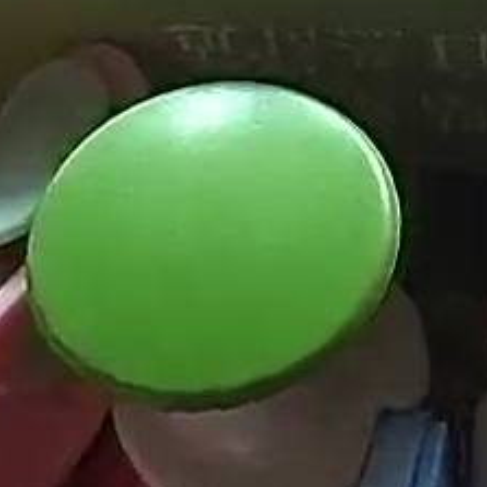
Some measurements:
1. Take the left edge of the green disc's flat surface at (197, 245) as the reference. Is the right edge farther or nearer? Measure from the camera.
Nearer.
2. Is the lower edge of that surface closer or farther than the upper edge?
Closer.
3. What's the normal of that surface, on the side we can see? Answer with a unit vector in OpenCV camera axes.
[-0.21, -0.54, -0.82]
